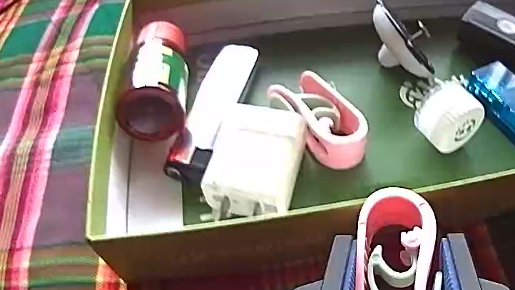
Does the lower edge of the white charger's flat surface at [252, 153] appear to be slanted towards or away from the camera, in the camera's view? towards
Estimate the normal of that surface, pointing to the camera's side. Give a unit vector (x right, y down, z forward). (-0.10, -0.59, -0.80)
